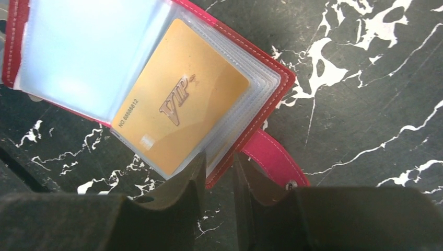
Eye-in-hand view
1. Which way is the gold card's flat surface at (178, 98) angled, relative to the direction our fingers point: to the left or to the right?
To the left.
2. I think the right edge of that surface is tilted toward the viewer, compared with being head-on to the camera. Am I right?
Yes.
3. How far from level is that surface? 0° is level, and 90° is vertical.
3°.
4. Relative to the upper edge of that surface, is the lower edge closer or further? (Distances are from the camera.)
Further.
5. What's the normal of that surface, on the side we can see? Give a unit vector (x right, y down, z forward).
x=-0.21, y=0.30, z=-0.93
